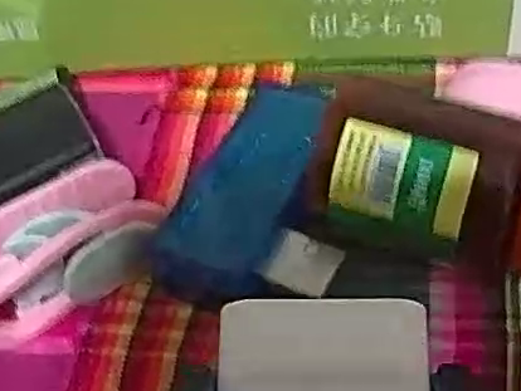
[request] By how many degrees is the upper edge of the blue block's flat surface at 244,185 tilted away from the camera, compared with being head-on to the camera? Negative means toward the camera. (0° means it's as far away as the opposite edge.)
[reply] 42
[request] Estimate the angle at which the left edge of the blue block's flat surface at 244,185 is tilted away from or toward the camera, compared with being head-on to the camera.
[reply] away by 10°
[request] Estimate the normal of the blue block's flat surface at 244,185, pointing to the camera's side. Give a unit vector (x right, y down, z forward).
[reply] x=-0.12, y=-0.65, z=-0.75
